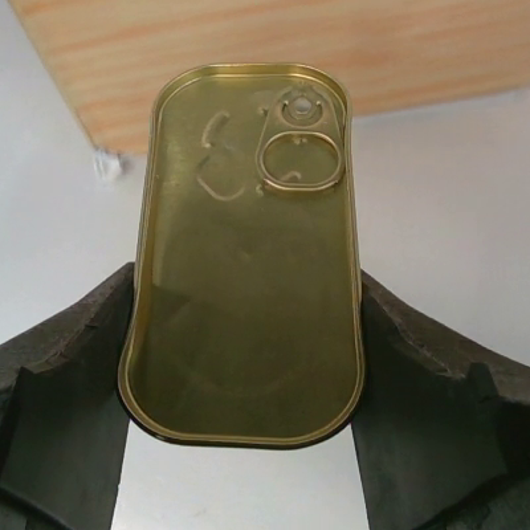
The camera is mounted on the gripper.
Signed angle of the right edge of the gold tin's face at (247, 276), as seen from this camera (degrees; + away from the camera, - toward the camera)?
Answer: -6
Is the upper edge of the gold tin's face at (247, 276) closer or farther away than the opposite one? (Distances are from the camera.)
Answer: farther away
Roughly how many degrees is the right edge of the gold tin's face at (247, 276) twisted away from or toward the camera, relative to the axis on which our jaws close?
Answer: 6 deg toward
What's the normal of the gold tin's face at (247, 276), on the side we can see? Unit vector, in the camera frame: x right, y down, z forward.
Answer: [-0.06, -0.36, -0.93]
